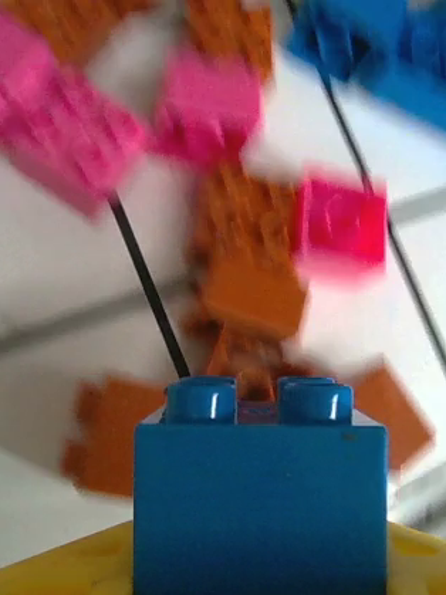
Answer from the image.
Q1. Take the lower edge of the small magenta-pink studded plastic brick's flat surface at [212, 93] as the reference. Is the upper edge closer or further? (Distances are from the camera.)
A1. further

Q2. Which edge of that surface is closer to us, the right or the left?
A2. left

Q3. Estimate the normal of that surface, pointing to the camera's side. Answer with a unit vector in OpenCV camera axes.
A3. (0.27, -0.27, -0.92)

